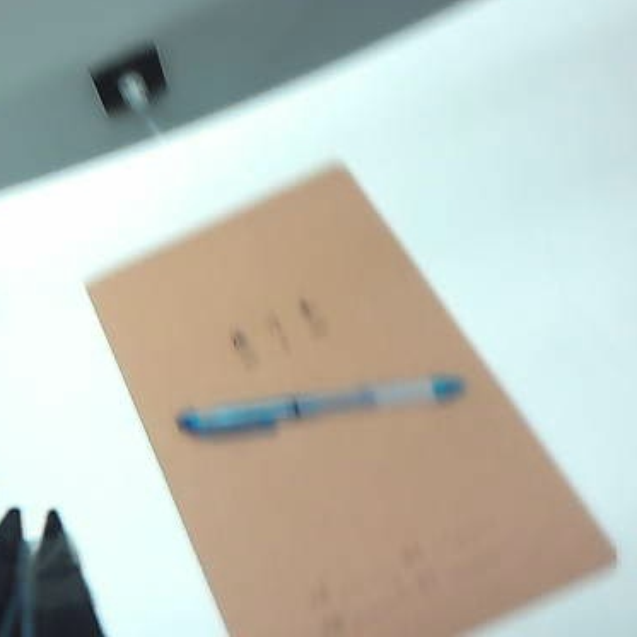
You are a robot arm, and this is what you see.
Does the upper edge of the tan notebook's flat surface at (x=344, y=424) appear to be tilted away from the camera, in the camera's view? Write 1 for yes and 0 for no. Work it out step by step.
Normal (right, down, forward): [-0.01, -0.39, -0.92]
Result: 1
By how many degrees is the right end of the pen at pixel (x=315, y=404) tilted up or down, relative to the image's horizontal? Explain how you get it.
Ends: right (x=463, y=382); left (x=178, y=425)
Result: 9 deg up
